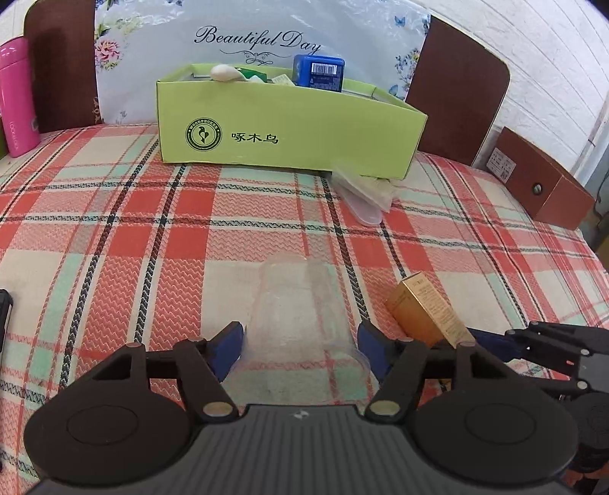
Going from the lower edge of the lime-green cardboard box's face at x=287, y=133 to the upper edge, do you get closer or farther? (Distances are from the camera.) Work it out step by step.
Normal (right, down, forward): [0.14, 0.71, -0.69]
Result: closer
